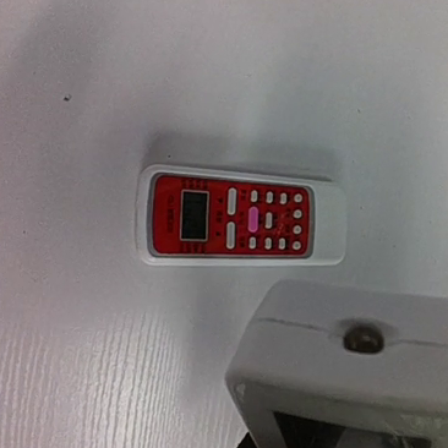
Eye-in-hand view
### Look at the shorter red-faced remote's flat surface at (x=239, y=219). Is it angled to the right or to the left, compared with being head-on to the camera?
Right

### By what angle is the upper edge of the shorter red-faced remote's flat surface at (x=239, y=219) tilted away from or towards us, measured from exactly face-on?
Away by 2 deg

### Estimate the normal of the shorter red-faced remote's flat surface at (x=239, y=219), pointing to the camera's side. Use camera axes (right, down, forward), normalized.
x=0.31, y=-0.02, z=-0.95

